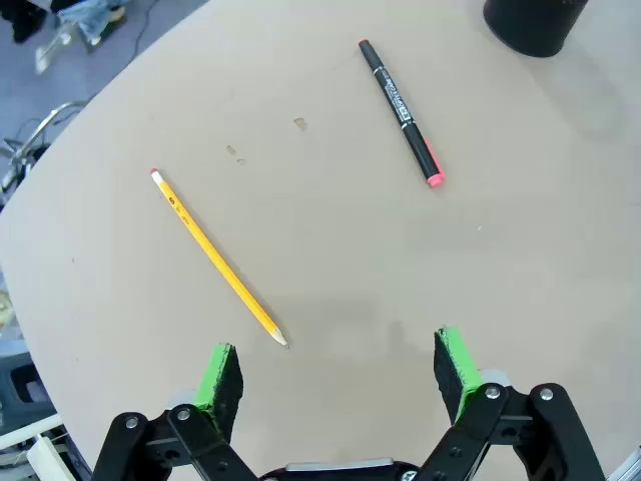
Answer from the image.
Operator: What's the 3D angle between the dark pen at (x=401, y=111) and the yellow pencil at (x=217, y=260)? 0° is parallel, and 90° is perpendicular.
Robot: 20 degrees
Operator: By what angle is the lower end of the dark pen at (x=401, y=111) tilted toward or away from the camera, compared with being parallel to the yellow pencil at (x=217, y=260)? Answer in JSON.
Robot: {"direction": "toward", "degrees": 7}
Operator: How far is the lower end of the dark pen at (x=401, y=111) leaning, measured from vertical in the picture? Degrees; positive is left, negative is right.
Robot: -28
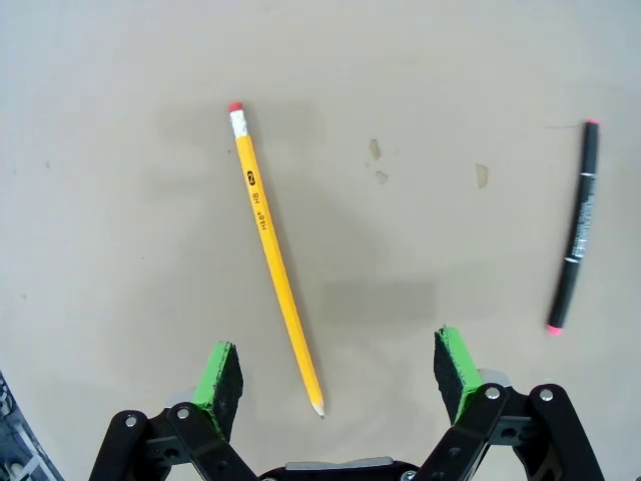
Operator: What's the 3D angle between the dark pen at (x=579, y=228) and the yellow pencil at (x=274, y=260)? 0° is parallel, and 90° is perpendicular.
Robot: 21 degrees
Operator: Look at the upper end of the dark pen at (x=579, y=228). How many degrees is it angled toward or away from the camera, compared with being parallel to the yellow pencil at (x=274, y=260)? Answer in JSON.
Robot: {"direction": "away", "degrees": 14}
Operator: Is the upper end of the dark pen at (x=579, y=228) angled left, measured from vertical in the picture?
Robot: no
